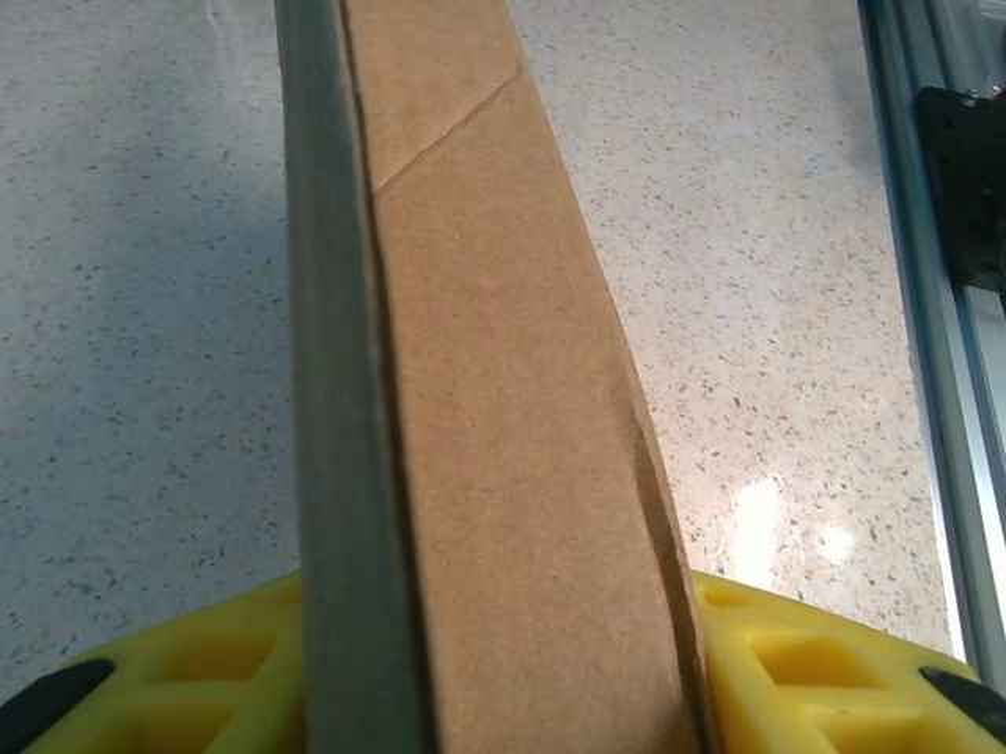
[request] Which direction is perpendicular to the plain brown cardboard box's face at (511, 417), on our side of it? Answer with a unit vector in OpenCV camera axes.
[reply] x=0.32, y=-0.45, z=-0.83
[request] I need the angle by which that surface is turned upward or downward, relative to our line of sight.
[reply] up by 25°
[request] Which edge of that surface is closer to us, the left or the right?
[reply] left
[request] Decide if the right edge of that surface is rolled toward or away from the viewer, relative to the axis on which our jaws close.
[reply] away
